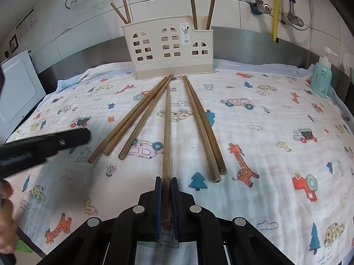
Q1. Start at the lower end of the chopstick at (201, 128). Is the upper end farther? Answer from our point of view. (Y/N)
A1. Y

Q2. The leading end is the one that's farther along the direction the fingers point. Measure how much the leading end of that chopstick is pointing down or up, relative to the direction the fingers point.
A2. Up by 33°

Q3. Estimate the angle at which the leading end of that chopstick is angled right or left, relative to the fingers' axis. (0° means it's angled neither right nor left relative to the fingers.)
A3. Left by 2°

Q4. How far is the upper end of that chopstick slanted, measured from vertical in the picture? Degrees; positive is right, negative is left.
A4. -18

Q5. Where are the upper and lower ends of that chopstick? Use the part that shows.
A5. (182, 76) and (217, 182)

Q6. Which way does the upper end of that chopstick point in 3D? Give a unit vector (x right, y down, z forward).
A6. x=-0.10, y=-0.68, z=0.73

